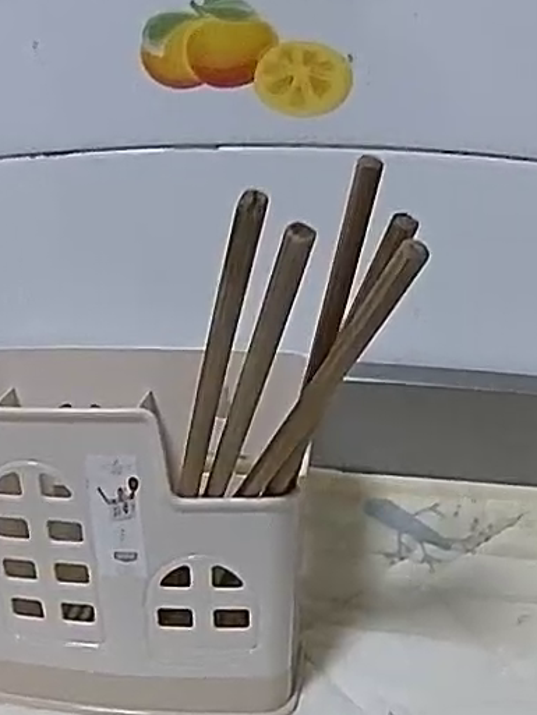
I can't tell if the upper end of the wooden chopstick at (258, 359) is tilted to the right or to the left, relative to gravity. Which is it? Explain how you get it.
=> Ends: upper (303, 223); lower (213, 497)
Axis, lower to upper (right, down, forward): (0.22, -0.63, -0.74)
Up: (0.00, -0.95, -0.31)
Result: right
